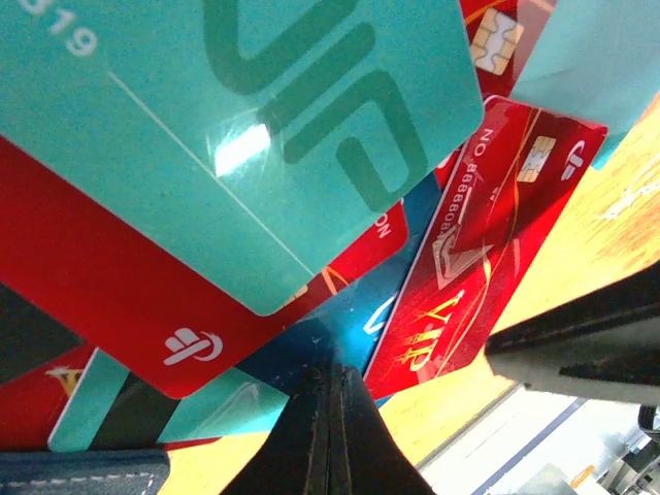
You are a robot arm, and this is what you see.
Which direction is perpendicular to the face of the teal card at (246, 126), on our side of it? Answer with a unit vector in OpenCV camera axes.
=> x=0.49, y=0.52, z=-0.70
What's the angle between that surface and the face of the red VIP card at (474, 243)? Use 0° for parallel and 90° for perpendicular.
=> 2°
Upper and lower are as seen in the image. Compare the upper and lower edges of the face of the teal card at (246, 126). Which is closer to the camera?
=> The upper edge
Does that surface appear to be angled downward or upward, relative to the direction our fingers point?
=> Downward
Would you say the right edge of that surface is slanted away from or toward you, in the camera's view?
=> Away from me
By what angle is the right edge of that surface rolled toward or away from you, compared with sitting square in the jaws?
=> 30° away from me
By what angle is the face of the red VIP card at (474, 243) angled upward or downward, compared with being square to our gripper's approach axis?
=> 11° downward
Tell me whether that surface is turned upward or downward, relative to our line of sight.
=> Downward
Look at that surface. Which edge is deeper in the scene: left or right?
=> The right edge
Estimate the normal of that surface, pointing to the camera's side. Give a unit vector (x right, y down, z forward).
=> x=0.52, y=0.52, z=-0.68
